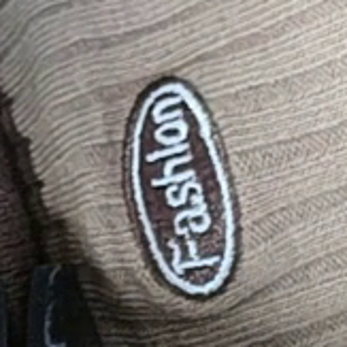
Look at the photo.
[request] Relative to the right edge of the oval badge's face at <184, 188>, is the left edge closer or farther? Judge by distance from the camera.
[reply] Farther
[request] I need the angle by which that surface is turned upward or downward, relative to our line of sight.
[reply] Down by 4 degrees
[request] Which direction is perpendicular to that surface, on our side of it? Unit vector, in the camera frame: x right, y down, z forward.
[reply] x=-0.48, y=0.04, z=-0.88
